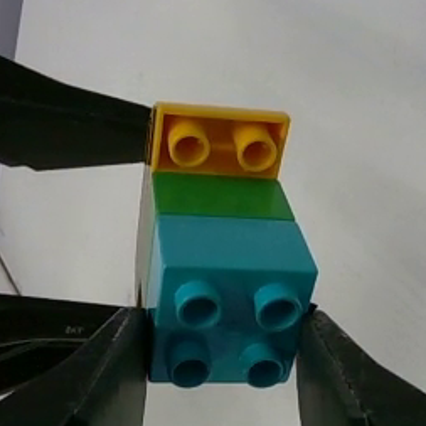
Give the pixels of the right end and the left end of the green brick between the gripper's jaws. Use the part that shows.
column 295, row 203 and column 152, row 191
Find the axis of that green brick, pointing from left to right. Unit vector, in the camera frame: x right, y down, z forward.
(0.99, 0.08, 0.09)
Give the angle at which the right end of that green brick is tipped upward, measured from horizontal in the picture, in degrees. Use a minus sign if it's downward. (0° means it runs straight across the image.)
-5
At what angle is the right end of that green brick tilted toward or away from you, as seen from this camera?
away by 6°
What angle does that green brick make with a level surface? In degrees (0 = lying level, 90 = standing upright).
58°
